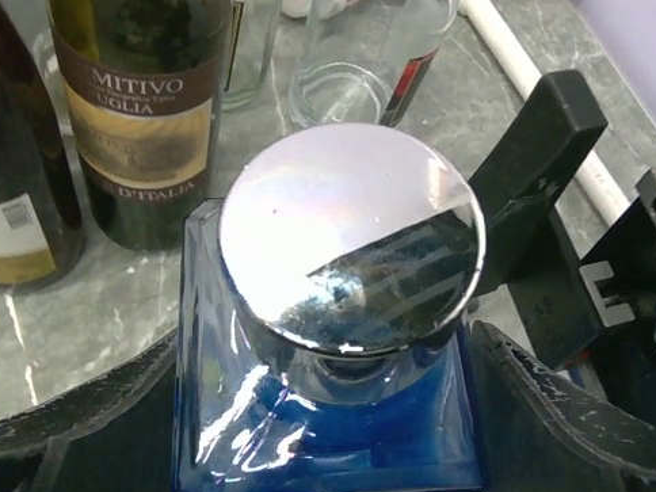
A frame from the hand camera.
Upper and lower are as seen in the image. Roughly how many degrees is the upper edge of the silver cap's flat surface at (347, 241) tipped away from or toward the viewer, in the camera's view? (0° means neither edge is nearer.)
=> 29 degrees away from the viewer
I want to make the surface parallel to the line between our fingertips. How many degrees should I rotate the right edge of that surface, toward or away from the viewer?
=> turn it 7 degrees toward the viewer
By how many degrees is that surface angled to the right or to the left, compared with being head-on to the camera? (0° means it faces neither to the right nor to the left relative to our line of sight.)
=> 5 degrees to the right
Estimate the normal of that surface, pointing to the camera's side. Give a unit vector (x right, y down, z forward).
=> [0.05, -0.47, -0.88]
